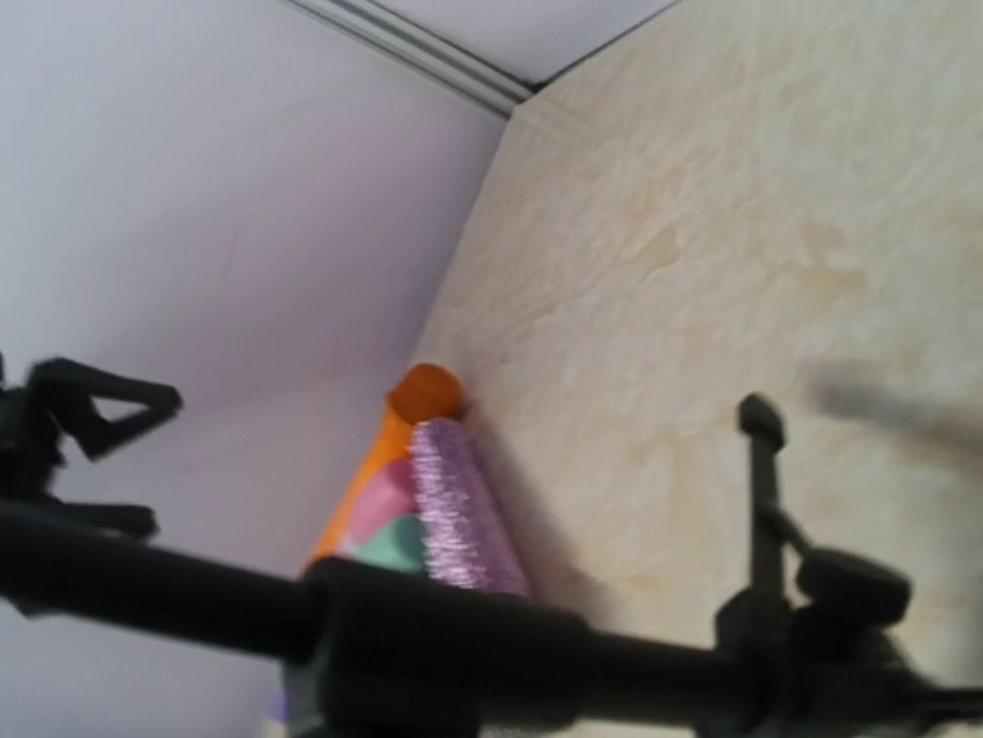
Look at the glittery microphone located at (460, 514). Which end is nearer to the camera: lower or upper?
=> Lower.
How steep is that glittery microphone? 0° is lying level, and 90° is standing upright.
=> 1°.
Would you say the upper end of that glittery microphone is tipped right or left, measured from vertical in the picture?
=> Left.
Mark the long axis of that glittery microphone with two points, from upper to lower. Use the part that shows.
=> (426, 421) and (495, 608)
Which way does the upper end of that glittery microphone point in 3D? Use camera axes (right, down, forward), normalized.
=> (-0.22, -0.35, 0.91)
